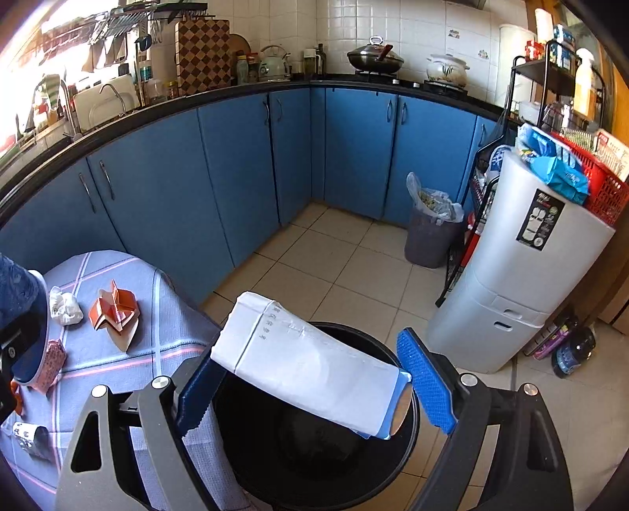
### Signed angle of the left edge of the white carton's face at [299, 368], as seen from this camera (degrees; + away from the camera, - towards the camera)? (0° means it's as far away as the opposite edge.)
-3

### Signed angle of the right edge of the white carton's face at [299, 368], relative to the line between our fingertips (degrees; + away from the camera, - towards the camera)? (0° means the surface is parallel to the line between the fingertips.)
6

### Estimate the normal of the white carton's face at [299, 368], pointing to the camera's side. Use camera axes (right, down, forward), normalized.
[0.11, -0.43, -0.89]

